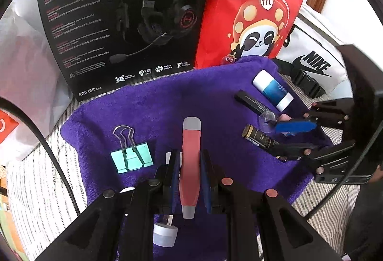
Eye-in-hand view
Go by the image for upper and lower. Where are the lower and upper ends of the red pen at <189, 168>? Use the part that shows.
<188, 219> and <191, 116>

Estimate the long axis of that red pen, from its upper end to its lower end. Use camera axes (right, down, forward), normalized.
(-0.03, 0.93, -0.36)

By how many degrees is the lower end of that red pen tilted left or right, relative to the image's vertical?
Left by 2 degrees

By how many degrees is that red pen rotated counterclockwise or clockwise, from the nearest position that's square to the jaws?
Clockwise by 3 degrees

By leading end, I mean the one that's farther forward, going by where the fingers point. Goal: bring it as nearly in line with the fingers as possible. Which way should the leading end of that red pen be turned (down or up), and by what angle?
Turn it down by 48 degrees

